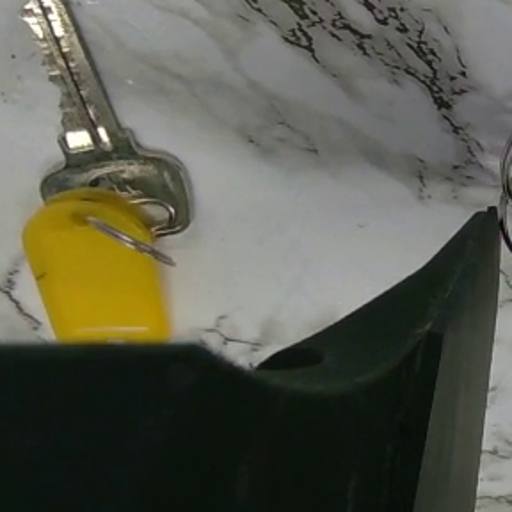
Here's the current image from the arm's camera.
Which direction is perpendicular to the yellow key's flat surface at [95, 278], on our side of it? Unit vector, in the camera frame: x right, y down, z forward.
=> (-0.06, 0.68, -0.73)
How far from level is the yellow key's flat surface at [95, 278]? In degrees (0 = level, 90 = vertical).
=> 3 degrees
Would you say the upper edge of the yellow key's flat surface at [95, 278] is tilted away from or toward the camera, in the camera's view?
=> Toward the camera
